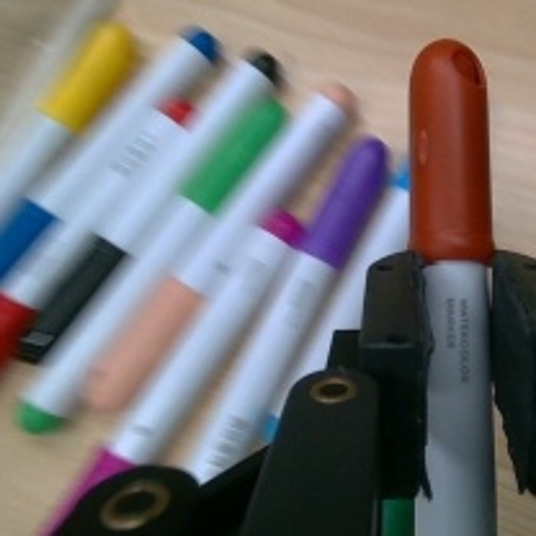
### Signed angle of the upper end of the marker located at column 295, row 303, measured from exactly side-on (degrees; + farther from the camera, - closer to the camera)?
5

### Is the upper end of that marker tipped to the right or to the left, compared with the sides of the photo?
right

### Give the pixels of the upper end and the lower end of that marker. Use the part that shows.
column 381, row 142 and column 201, row 481

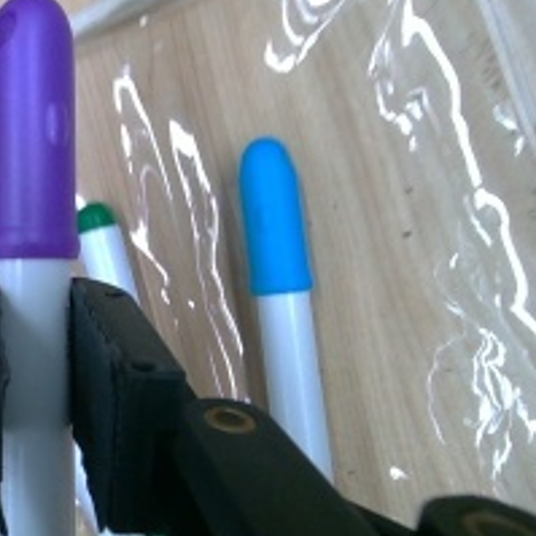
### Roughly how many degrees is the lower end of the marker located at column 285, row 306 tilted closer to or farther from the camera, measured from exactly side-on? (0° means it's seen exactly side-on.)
3 degrees farther

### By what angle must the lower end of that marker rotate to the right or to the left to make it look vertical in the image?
turn it 8 degrees left

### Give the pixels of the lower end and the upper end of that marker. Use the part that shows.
column 310, row 480 and column 260, row 140

